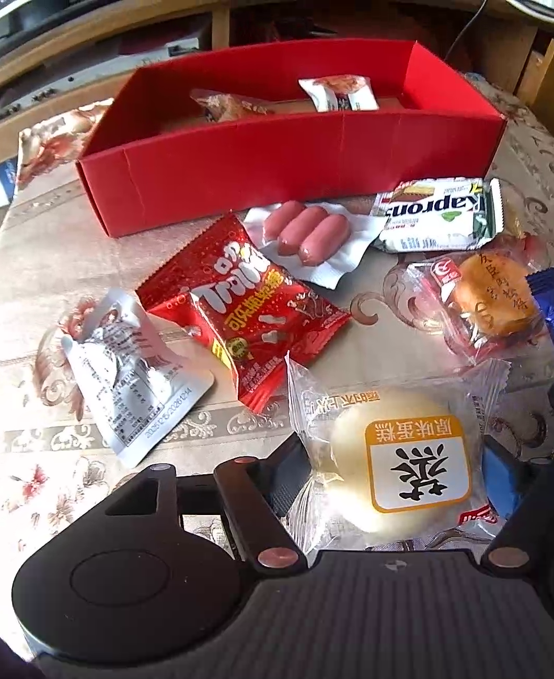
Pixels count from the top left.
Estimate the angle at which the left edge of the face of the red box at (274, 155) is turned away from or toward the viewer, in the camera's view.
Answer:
Toward the viewer by 6°.
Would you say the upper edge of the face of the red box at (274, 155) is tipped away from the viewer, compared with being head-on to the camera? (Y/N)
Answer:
N
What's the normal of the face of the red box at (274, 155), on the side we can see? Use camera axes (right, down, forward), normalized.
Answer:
(0.14, 0.85, -0.51)
